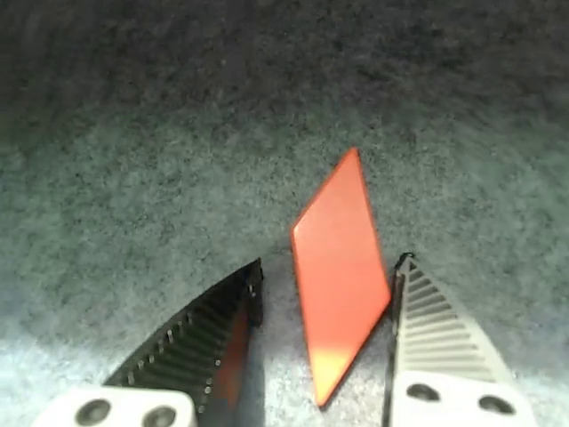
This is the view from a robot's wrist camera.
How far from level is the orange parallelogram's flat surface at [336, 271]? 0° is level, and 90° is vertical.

1°

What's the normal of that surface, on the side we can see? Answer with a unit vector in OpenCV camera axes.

(-0.02, -0.27, -0.96)

